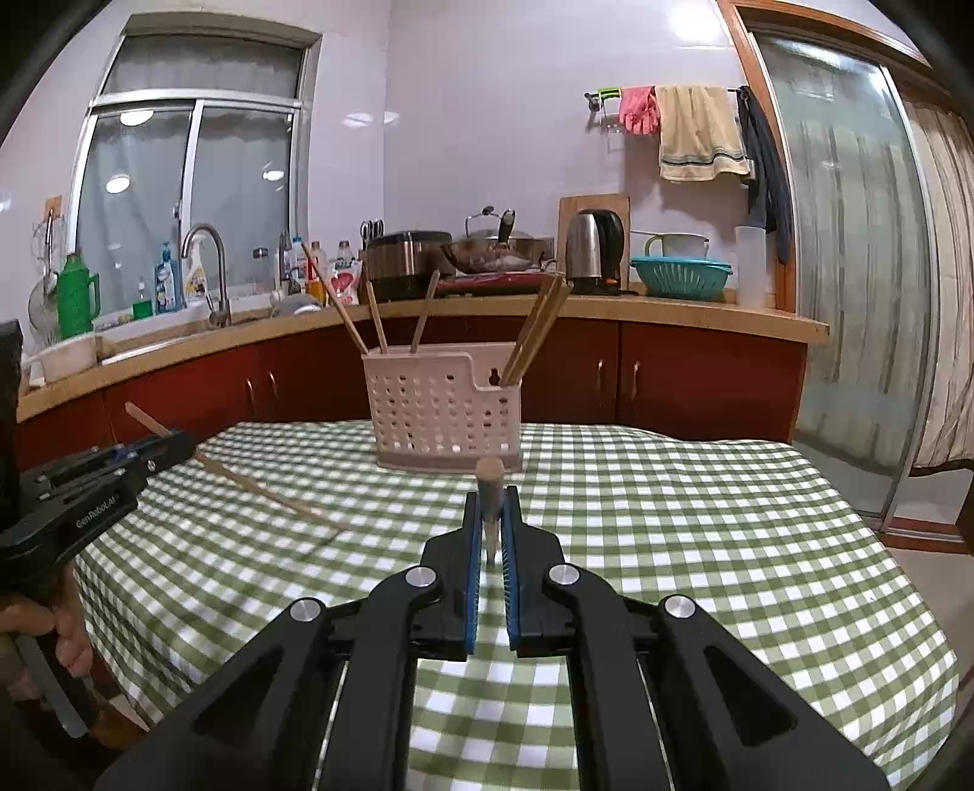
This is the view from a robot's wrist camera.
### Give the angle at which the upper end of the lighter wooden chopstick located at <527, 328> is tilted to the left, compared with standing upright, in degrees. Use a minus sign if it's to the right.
-25

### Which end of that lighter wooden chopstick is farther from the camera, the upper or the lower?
lower

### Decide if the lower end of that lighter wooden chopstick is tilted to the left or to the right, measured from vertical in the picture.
left

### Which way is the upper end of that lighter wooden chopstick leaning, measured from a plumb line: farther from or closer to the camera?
closer

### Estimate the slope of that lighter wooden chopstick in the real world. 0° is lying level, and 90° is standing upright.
58°

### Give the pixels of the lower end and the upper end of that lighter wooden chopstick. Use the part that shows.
<500, 385> and <555, 270>

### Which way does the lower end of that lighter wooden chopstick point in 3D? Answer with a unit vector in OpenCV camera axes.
x=-0.33, y=0.72, z=0.61

